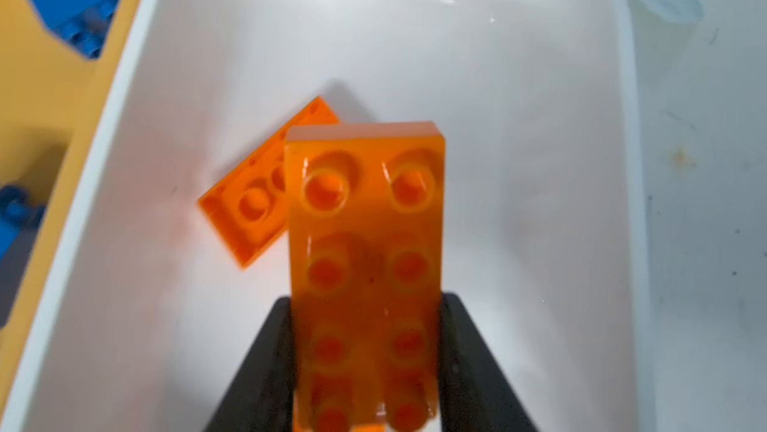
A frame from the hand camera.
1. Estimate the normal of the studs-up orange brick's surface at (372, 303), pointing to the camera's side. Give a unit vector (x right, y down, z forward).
[0.11, 0.38, -0.92]
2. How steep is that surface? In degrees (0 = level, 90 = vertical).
23°
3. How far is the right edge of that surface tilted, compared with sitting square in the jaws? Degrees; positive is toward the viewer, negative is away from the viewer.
-3
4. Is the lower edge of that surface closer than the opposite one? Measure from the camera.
No
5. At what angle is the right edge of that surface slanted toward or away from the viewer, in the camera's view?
Away by 6°
